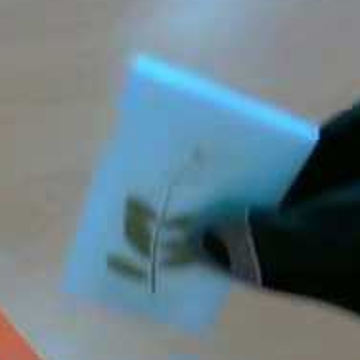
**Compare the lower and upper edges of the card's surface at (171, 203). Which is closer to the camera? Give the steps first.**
Normal (right, down, forward): [-0.02, 0.50, -0.86]
Result: upper

